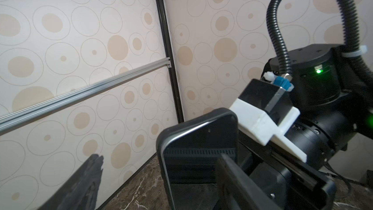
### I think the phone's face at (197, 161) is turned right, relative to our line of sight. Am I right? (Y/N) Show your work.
Normal (right, down, forward): (0.50, 0.35, -0.79)
Result: Y

